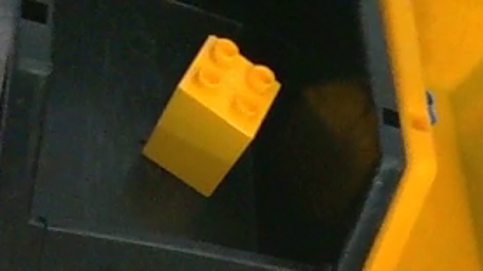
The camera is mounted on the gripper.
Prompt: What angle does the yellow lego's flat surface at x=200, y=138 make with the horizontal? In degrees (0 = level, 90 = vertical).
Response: 89 degrees.

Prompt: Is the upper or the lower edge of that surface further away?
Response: Lower.

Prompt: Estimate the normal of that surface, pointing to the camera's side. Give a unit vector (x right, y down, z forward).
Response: (-0.31, 0.59, -0.74)

